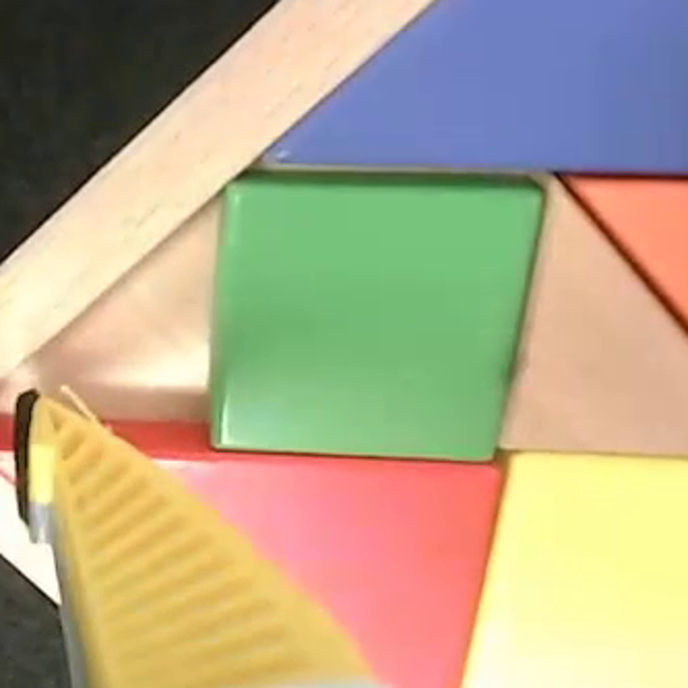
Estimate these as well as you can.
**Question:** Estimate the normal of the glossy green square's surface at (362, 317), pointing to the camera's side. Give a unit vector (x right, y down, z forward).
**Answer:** (0.21, 0.41, -0.89)

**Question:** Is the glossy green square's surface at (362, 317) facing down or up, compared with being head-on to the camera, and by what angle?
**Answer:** Down by 23 degrees.

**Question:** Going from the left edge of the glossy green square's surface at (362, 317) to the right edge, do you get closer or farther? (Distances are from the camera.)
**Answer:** Farther.

